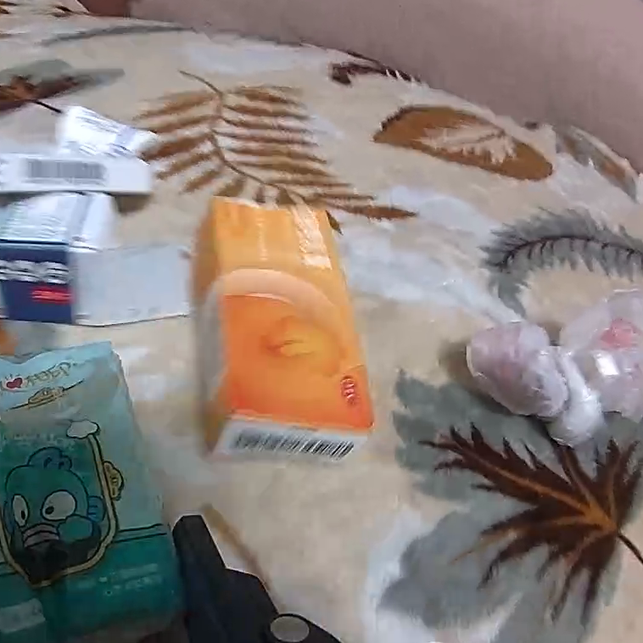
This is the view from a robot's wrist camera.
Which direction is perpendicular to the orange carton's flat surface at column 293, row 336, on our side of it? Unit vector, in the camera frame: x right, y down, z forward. (0.32, -0.62, -0.71)
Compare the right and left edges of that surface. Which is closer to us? left
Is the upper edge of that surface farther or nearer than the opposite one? farther
